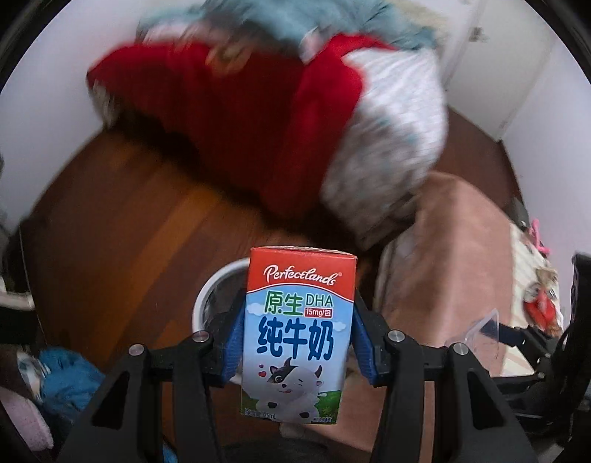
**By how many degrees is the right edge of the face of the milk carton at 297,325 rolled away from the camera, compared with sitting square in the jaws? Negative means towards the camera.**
-1

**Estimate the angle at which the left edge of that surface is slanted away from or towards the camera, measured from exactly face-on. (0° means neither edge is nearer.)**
0 degrees

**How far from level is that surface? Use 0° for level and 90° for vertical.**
14 degrees

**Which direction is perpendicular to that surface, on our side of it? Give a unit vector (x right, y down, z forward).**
(-0.01, -0.28, -0.96)

